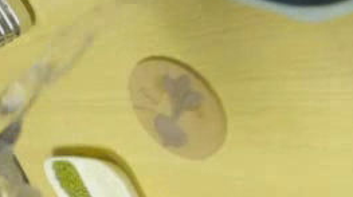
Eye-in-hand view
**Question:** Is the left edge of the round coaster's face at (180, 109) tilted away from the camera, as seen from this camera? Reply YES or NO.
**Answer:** YES

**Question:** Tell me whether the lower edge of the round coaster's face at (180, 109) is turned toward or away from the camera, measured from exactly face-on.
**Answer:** Away.

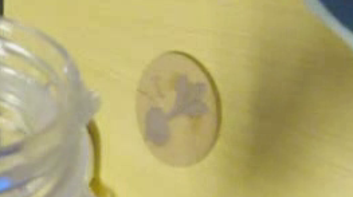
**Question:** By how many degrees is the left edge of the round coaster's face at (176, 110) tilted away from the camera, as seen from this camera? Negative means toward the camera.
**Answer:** 49

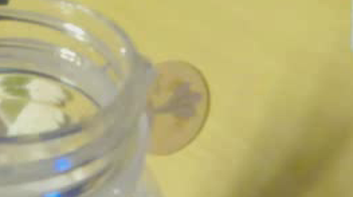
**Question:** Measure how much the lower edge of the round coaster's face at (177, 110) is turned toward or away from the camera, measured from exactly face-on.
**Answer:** Toward by 17°.

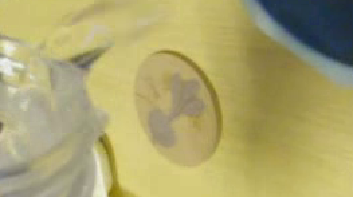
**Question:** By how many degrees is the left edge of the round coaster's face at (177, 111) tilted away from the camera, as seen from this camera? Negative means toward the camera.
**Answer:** 53

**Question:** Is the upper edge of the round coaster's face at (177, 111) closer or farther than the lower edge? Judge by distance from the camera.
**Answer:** Closer.

